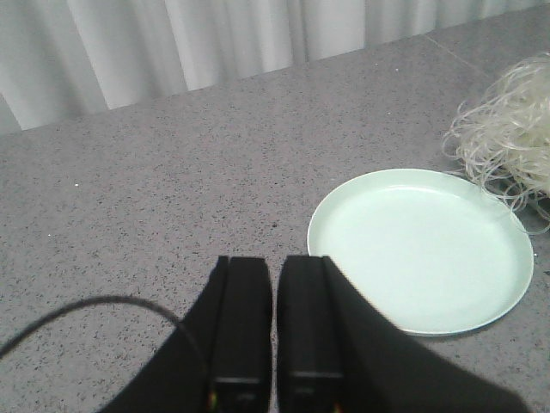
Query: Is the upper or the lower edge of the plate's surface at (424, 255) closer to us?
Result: The lower edge
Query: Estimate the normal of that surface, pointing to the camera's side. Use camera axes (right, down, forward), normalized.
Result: [-0.13, -0.71, -0.69]
